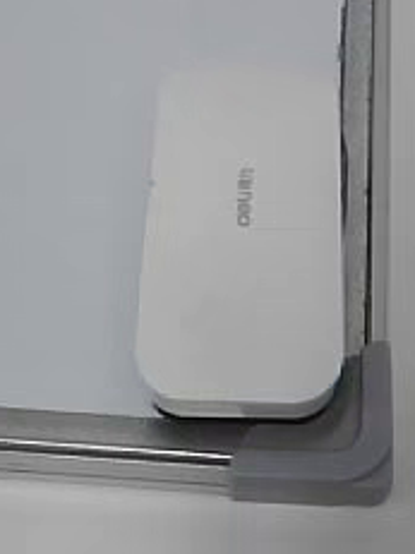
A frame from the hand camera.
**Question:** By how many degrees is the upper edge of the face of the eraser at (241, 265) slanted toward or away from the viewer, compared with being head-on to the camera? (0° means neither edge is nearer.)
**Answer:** Away from the viewer by 36 deg.

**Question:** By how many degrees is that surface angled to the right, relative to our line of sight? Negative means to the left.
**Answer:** 0

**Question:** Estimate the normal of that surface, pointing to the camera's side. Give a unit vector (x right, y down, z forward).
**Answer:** [-0.03, -0.58, -0.81]

